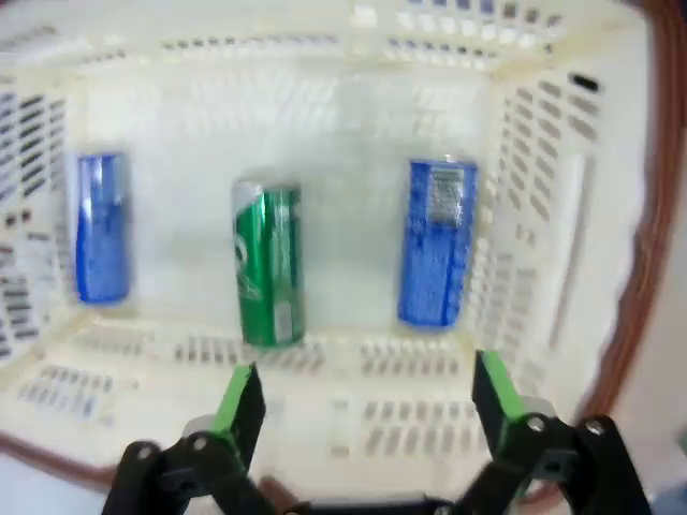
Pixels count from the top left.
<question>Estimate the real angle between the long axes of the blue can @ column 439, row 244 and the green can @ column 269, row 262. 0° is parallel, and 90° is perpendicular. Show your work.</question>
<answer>Ends: lower column 428, row 328; upper column 447, row 159
Axis, upper to lower (right, down, forward): x=-0.06, y=0.97, z=0.23
Other ends: upper column 265, row 177; lower column 276, row 347
Other axis, lower to upper: x=-0.01, y=-0.96, z=-0.27
Result: 5 degrees</answer>
